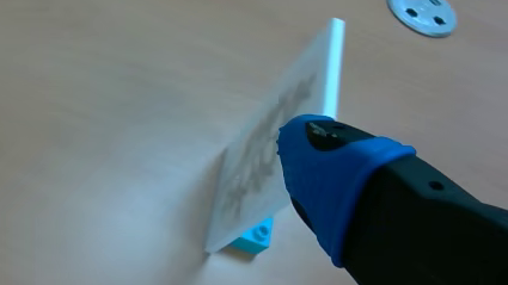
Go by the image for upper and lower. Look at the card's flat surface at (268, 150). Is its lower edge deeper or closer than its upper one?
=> closer
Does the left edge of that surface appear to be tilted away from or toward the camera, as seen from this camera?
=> away from the camera
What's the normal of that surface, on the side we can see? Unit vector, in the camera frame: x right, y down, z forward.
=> (-0.90, -0.33, -0.28)
